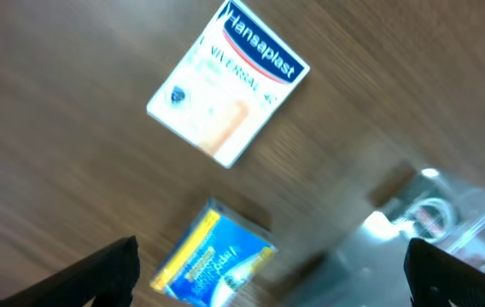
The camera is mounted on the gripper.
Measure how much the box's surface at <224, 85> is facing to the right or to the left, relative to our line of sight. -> 3° to the left
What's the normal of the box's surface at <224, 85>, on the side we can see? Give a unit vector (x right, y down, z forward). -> [0.00, 0.33, -0.95]
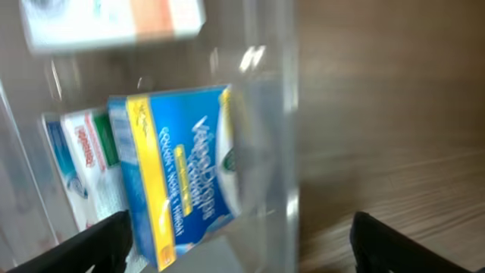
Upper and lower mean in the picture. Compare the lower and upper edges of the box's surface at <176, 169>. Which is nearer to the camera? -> the upper edge
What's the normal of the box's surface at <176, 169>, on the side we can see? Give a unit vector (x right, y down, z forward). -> [0.70, 0.18, -0.69]
